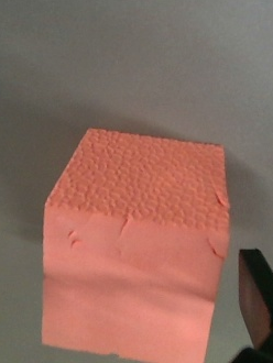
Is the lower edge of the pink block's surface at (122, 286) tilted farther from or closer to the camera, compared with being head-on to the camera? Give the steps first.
Normal (right, down, forward): x=-0.14, y=0.47, z=-0.87
Result: Farther
